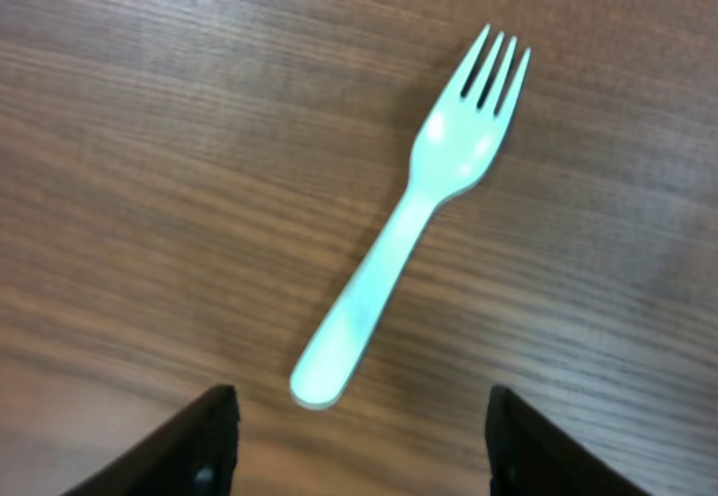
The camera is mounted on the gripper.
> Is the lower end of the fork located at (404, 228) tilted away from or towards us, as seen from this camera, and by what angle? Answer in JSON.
{"direction": "away", "degrees": 22}
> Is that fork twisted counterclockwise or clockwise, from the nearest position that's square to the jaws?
CW
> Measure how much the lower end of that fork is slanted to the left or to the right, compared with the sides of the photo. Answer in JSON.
{"direction": "left", "degrees": 30}
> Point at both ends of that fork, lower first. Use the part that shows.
(301, 405) and (515, 38)
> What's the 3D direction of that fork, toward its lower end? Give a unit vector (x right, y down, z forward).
x=-0.44, y=0.81, z=0.38
